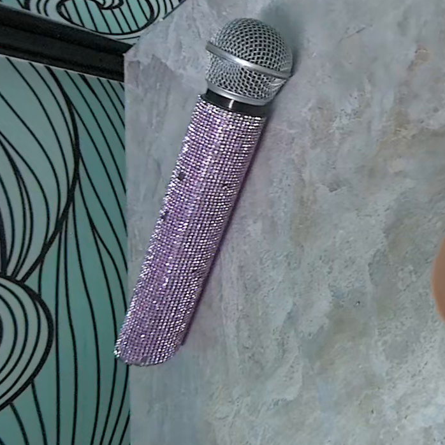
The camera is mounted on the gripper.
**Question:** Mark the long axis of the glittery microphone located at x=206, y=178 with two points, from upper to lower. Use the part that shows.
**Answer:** x=263, y=22 and x=139, y=365

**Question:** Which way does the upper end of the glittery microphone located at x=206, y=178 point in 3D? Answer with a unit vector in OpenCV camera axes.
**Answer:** (0.24, -0.88, -0.41)

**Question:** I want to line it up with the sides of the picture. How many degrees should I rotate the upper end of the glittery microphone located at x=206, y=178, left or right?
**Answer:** Turn it left by 20°.

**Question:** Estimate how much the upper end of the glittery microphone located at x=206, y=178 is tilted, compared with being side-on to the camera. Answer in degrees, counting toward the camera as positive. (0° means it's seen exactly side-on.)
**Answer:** 22

